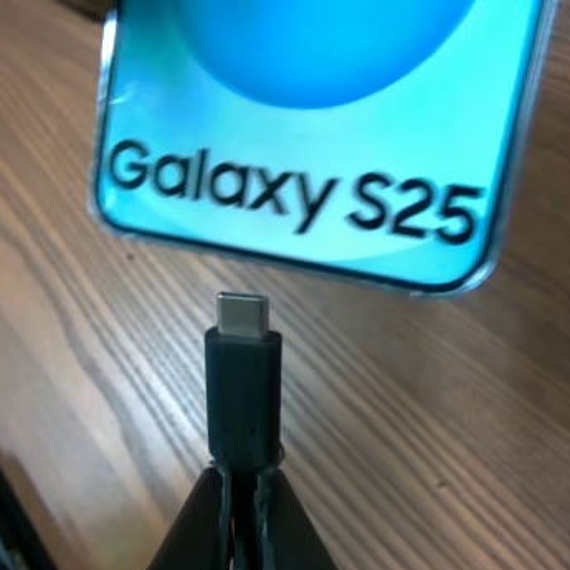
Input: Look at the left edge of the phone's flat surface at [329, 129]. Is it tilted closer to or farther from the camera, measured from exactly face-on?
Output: Farther
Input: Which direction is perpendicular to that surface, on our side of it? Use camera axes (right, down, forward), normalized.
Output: x=-0.24, y=0.11, z=-0.97
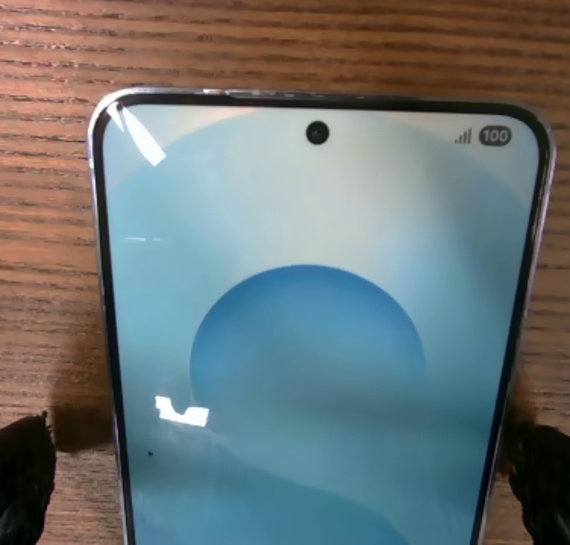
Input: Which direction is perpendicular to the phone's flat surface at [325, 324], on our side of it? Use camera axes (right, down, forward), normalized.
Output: x=-0.04, y=0.30, z=-0.95
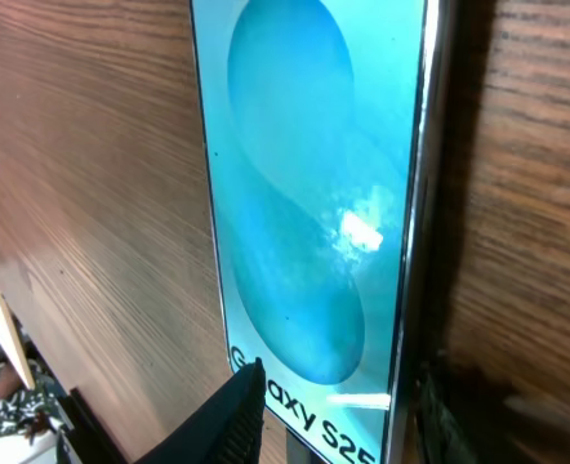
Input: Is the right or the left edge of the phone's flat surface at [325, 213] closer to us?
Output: Right
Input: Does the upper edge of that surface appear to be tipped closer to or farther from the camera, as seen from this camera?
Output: Closer
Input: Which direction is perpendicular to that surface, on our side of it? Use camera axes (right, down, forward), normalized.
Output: x=-0.74, y=0.31, z=-0.60
